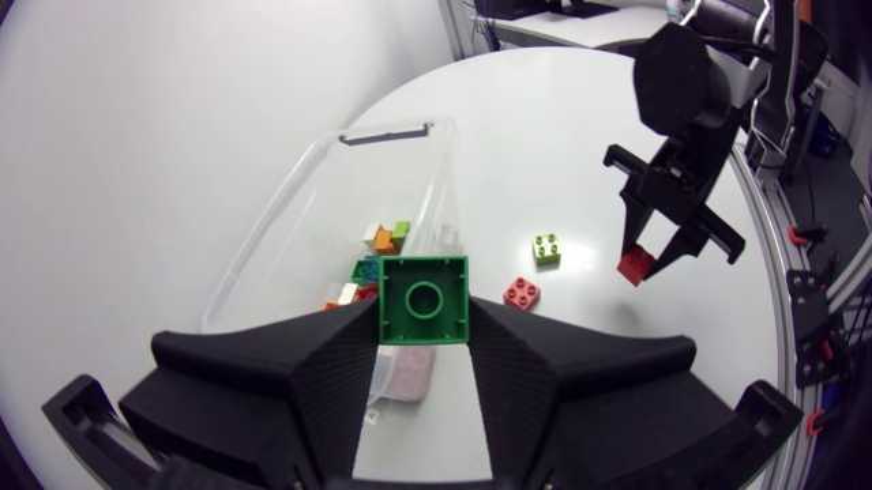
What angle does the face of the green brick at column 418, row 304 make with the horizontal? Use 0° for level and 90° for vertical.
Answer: 32 degrees.
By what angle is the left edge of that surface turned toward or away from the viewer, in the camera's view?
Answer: Toward by 1 degree.
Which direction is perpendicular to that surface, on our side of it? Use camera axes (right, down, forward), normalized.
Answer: (0.07, -0.20, -0.98)
